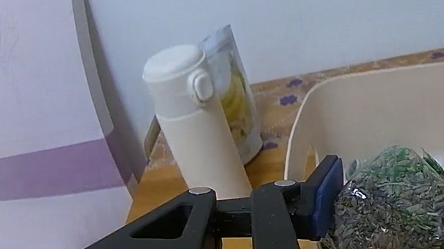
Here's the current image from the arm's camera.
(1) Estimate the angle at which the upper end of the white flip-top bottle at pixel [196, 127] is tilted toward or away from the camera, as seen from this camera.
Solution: 31° toward
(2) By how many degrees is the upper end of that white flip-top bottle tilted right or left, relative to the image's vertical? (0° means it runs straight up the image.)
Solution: 20° left
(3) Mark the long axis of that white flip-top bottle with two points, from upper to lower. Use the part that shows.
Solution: [170, 47] and [228, 204]
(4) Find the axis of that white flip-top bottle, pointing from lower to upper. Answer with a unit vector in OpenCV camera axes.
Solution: (-0.27, -0.82, -0.51)
